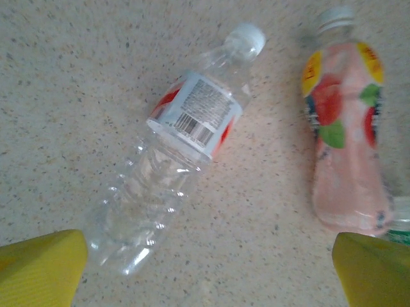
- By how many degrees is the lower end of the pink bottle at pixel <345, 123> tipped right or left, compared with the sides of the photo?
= Right by 3 degrees
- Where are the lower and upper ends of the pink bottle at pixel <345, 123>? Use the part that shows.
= <351, 233> and <338, 7>
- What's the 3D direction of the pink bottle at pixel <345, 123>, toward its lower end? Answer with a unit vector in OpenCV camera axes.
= (0.07, 1.00, 0.01)
